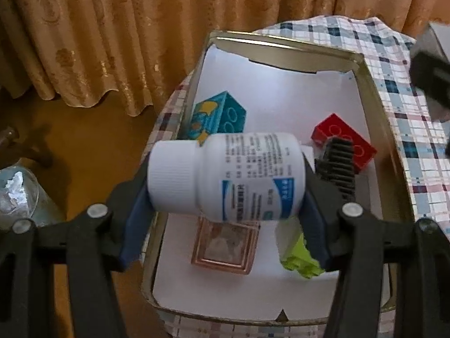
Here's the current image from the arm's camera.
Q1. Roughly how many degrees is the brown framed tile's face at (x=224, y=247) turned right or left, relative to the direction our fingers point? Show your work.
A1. Normal (right, down, forward): (-0.01, -0.21, -0.98)
Fingers: (-0.01, -0.53, 0.85)
Result: Left by 2°

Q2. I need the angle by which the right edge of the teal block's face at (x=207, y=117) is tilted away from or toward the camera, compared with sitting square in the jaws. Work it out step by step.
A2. Normal (right, down, forward): (-0.61, -0.47, -0.64)
Line between the fingertips: (1.00, 0.00, 0.02)
Result: Toward by 39°

